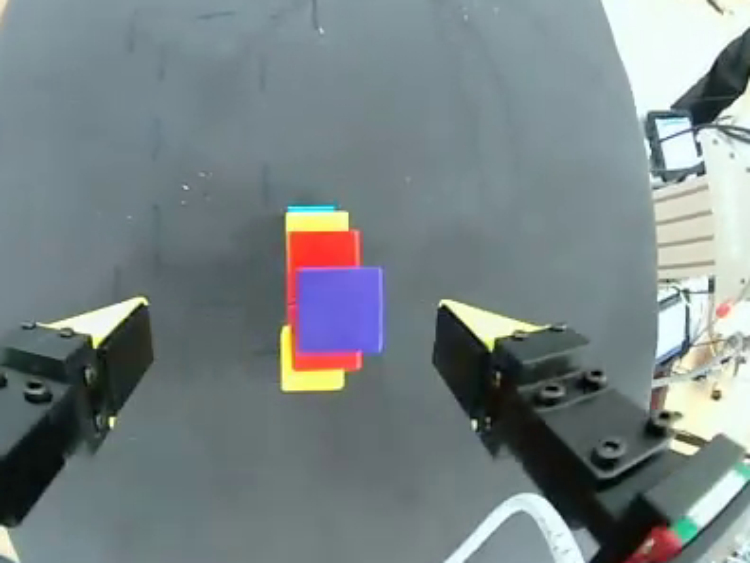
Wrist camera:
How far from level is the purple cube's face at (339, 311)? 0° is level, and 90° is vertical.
10°.

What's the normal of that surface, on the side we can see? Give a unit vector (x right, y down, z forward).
x=0.22, y=-0.11, z=-0.97

